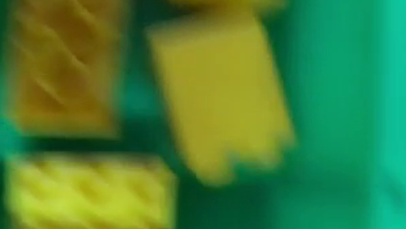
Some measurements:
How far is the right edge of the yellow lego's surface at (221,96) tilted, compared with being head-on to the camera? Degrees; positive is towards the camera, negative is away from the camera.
-9
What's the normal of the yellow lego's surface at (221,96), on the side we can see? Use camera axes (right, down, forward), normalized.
(0.13, 0.01, -0.99)
